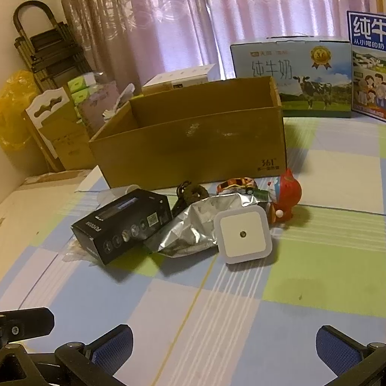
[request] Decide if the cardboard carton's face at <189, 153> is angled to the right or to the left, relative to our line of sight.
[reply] to the left
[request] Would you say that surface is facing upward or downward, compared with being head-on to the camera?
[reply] downward
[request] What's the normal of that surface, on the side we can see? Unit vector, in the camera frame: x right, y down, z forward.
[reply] [-0.15, 0.62, -0.77]
